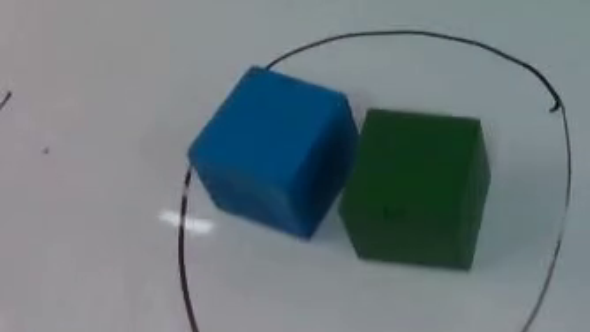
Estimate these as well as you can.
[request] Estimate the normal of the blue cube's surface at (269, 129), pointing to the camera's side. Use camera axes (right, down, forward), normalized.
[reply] x=-0.21, y=-0.51, z=-0.84
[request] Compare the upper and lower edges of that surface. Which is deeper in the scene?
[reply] the upper edge
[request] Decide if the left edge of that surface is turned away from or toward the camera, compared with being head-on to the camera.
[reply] away from the camera
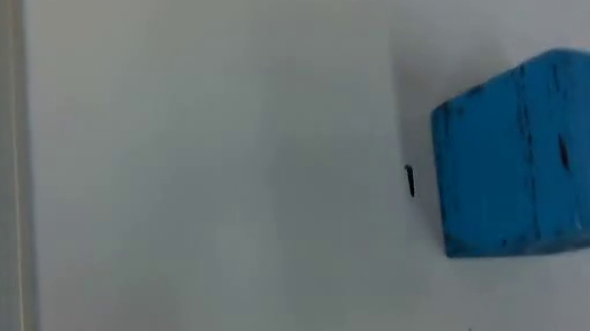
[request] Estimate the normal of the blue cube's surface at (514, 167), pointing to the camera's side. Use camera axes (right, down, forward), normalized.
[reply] x=-0.85, y=-0.06, z=-0.53
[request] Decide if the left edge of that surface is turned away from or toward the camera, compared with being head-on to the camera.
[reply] away from the camera
